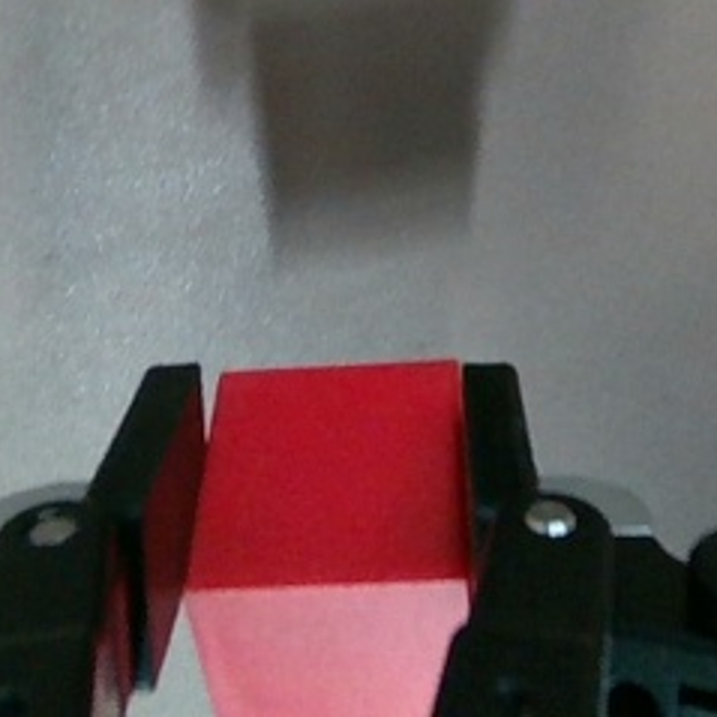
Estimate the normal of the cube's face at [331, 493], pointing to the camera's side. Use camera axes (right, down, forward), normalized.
(-0.10, -0.68, -0.73)

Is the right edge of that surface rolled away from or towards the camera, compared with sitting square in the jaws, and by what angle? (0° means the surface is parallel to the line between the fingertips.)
towards by 4°

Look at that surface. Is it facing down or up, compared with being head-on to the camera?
up

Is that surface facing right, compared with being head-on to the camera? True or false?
false

